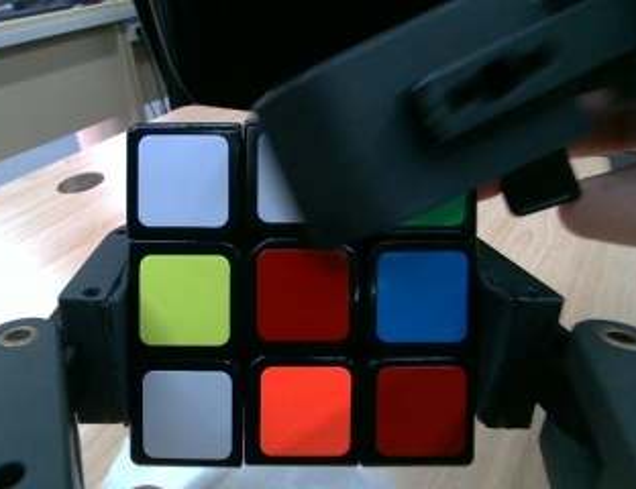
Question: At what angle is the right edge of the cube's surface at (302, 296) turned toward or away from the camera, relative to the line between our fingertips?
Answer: toward by 3°

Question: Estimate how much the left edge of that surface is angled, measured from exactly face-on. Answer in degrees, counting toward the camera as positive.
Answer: 5

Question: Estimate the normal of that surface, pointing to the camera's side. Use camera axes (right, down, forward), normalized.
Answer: x=0.11, y=0.06, z=-0.99

